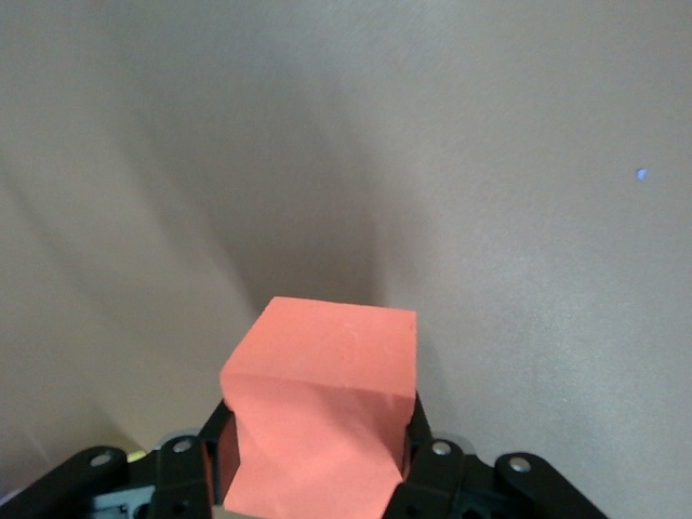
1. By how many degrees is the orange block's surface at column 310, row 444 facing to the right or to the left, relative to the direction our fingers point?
left by 7 degrees
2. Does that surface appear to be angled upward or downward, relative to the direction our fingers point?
down
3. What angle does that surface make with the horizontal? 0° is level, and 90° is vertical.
5 degrees
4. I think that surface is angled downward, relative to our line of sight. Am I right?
yep
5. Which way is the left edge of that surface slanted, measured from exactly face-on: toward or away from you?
away
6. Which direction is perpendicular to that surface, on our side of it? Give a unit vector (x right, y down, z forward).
x=-0.12, y=0.28, z=-0.95
